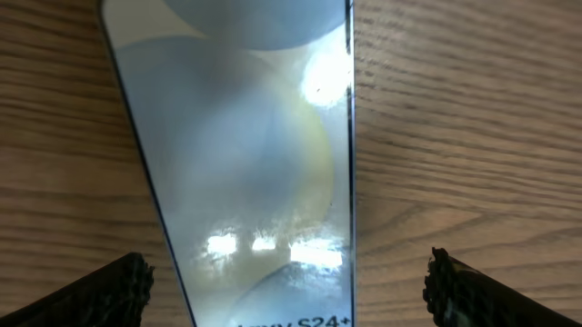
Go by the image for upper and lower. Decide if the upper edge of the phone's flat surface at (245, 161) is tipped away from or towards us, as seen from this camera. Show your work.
Normal (right, down, forward): x=0.05, y=0.39, z=-0.92
Result: towards
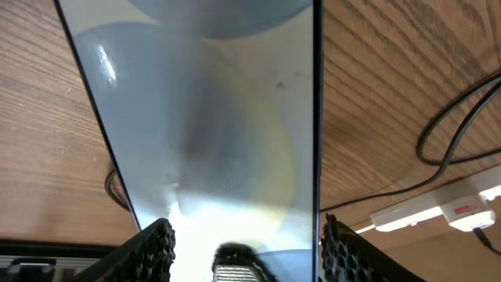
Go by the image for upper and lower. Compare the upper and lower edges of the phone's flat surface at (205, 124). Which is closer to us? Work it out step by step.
Normal (right, down, forward): x=-0.05, y=0.43, z=-0.90
Result: upper
